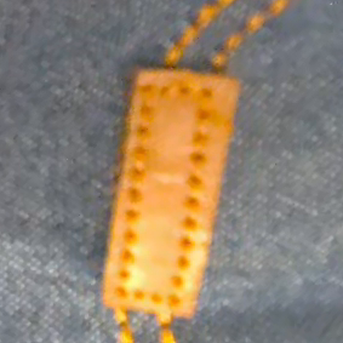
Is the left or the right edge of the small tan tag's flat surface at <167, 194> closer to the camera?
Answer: the left edge
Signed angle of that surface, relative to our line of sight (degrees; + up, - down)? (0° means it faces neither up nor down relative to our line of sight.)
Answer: -36
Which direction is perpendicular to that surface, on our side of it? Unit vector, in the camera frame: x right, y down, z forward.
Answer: (0.32, 0.54, -0.78)
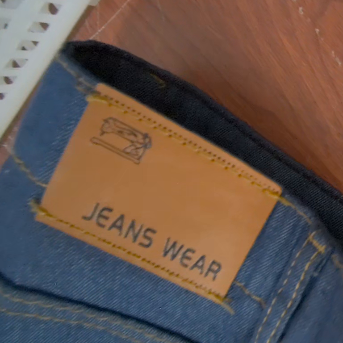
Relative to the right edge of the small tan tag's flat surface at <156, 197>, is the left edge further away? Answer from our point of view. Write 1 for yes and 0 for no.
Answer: 1
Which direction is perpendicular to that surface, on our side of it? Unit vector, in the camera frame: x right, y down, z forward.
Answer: (-0.53, 0.20, -0.82)
